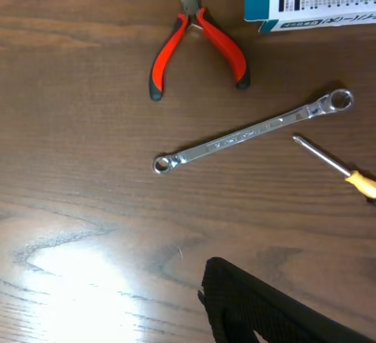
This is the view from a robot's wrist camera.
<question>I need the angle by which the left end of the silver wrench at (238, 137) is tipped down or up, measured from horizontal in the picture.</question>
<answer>Down by 20 degrees.</answer>
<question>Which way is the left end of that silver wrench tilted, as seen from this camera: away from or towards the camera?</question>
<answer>Towards.</answer>
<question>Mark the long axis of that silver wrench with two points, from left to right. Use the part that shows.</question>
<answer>(153, 168) and (352, 95)</answer>
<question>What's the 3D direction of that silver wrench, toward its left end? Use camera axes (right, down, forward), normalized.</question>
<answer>[-0.93, 0.35, -0.09]</answer>
